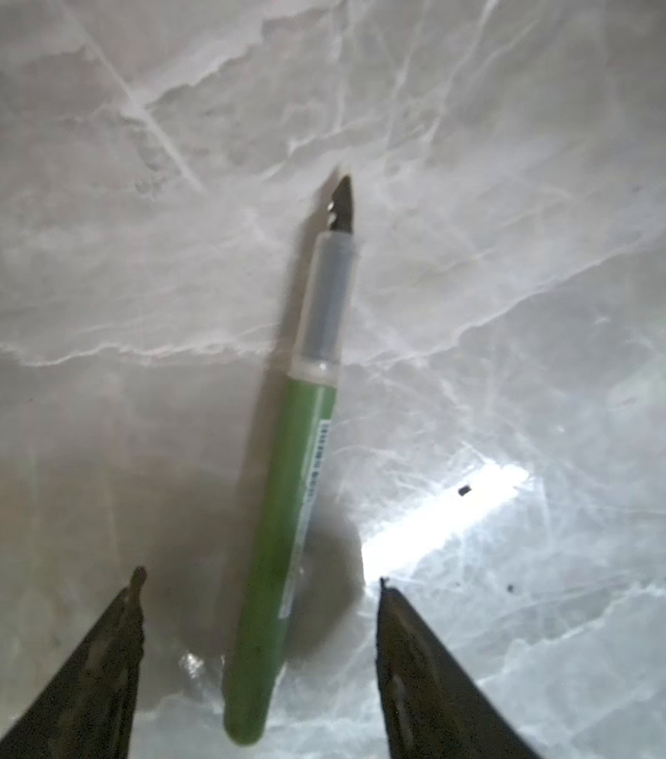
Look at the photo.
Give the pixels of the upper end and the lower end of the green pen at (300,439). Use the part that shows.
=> (351,176) and (240,744)
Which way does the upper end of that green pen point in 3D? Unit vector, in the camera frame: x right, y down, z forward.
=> x=0.20, y=-0.98, z=0.07
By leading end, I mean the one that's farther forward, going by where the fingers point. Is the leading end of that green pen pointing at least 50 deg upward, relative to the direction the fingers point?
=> Yep
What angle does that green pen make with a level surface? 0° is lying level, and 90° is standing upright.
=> 5 deg
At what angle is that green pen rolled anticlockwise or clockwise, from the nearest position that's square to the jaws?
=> 14 deg clockwise
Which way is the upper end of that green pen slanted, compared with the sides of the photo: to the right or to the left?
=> Right
